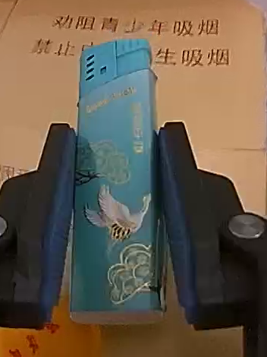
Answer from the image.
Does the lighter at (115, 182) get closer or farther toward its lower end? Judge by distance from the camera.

closer

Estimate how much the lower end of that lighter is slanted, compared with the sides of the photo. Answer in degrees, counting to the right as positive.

-1

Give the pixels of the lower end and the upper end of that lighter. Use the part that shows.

(114, 323) and (117, 38)

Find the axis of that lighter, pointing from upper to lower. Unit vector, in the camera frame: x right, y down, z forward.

x=0.01, y=0.93, z=-0.38

